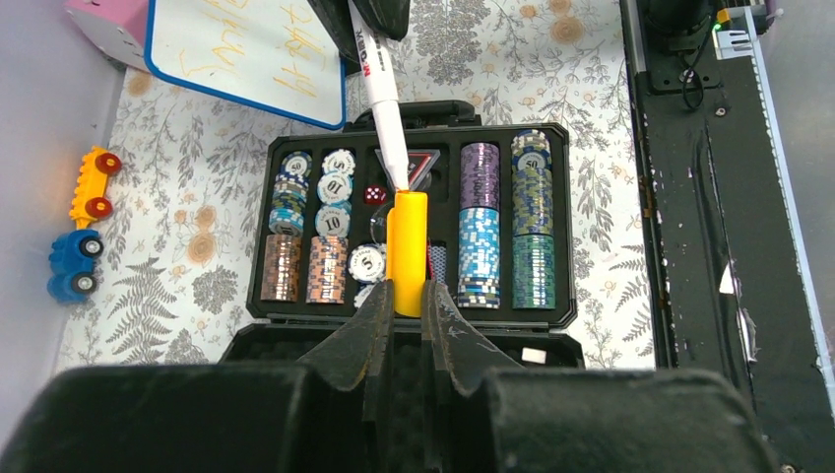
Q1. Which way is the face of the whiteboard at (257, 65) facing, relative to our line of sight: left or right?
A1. Right.

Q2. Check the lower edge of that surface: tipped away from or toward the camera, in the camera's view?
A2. Toward the camera.

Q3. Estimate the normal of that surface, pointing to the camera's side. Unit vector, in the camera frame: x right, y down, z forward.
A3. [0.64, -0.26, -0.72]

